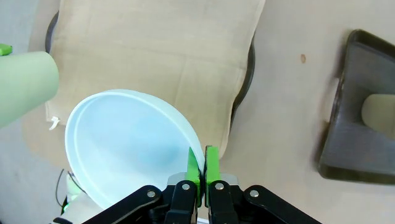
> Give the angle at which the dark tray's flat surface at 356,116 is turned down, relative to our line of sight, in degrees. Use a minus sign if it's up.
13
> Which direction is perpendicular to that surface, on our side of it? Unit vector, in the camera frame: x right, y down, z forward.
(-0.12, 0.16, -0.98)
